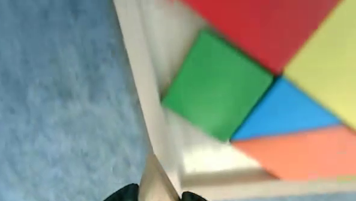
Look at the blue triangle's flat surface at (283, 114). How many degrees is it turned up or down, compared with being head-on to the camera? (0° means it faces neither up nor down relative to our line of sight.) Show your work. Normal (right, down, forward): x=-0.10, y=0.32, z=-0.94
Result: 23 degrees down.
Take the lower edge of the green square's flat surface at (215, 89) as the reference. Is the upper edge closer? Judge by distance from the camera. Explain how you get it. Normal (right, down, forward): x=-0.12, y=0.31, z=-0.94
Result: Yes.
